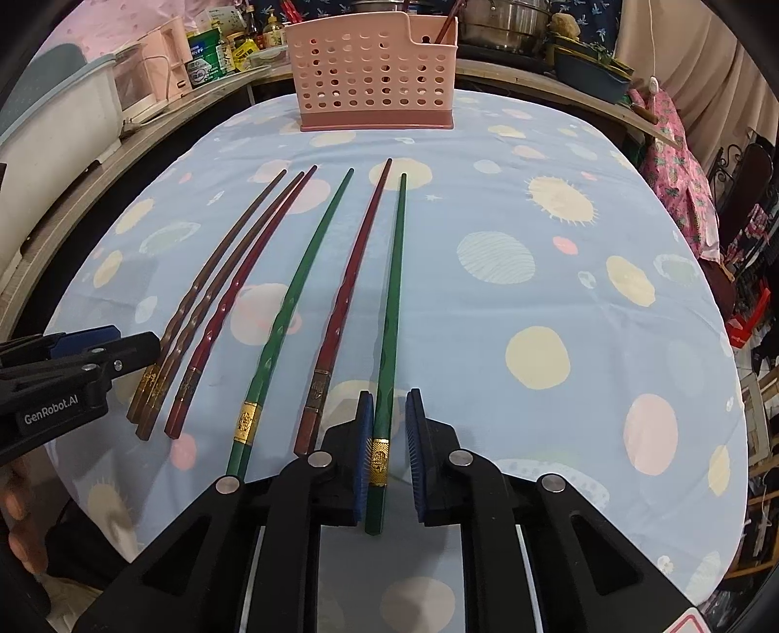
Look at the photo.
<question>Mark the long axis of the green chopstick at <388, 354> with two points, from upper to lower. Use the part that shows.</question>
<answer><403, 173> and <373, 535></answer>
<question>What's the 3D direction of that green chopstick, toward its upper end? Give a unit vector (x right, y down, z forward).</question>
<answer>[0.07, -0.83, 0.56]</answer>
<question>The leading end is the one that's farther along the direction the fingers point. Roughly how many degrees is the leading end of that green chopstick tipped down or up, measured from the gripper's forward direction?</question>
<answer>43 degrees up</answer>
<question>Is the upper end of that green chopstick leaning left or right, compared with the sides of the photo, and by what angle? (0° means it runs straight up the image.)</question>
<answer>5 degrees right</answer>
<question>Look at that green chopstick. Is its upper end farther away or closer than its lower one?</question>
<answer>Farther away</answer>
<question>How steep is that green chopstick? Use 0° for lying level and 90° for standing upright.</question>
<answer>0 degrees</answer>
